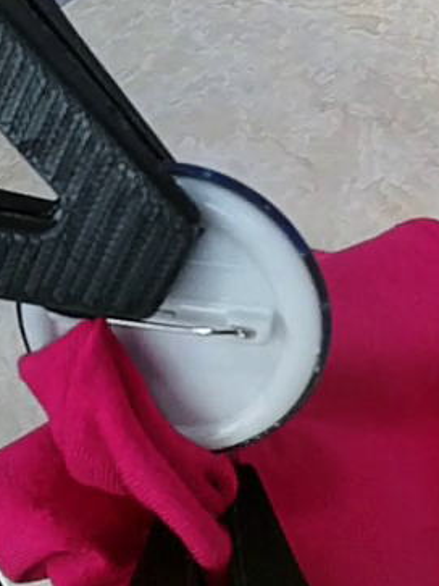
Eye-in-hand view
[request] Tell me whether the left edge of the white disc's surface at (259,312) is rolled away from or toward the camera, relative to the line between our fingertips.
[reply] away
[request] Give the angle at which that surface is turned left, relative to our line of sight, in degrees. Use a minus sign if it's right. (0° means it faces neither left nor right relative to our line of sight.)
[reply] 6
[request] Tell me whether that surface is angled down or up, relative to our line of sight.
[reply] down
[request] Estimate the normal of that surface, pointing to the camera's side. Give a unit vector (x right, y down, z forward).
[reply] (-0.16, 0.47, -0.87)
